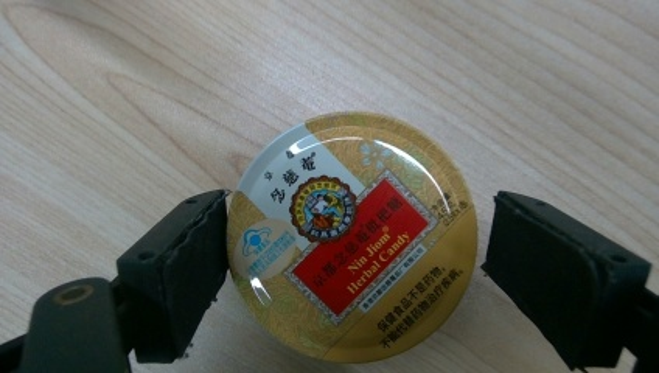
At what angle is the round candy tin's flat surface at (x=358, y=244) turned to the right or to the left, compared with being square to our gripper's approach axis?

0 degrees.

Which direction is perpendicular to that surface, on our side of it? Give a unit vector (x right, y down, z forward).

(0.00, 0.01, -1.00)

